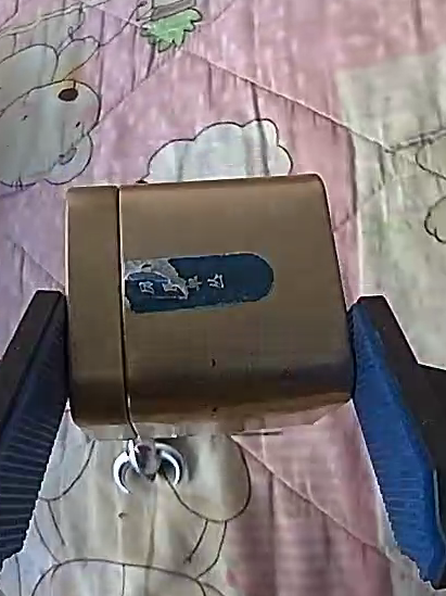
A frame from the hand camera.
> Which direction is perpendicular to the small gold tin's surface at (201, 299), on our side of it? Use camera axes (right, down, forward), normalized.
[0.10, -0.35, -0.93]
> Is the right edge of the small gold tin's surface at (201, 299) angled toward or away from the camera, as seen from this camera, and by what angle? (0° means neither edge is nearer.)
Away by 4 degrees
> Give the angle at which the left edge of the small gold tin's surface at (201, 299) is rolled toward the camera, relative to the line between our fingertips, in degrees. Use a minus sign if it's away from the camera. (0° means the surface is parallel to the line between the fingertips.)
4
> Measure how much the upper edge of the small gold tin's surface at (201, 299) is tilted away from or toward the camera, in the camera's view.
Away by 21 degrees
